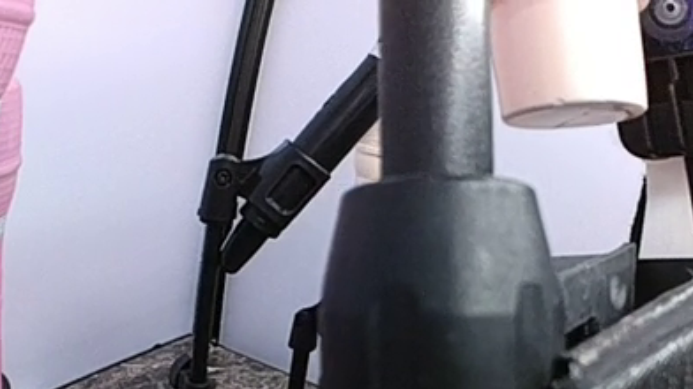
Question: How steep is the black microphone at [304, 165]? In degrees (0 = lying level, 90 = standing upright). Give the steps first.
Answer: Ends: upper [391, 68]; lower [223, 266]
Axis, lower to upper (right, down, forward): [0.64, -0.76, 0.00]
Up: [0.18, -0.97, -0.14]
Result: 59 degrees

